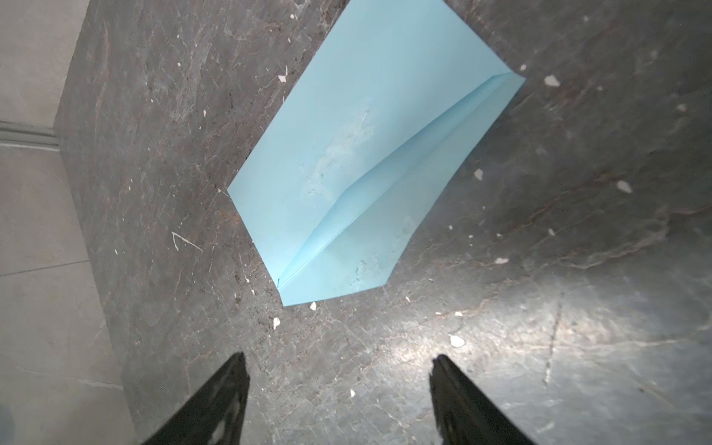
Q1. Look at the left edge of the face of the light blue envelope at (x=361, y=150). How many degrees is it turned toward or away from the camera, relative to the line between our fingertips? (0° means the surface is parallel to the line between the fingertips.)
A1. Away from the camera by 30°

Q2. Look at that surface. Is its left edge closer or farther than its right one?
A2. Farther

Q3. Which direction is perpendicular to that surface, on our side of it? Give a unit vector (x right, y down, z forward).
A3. x=-0.43, y=0.10, z=-0.89

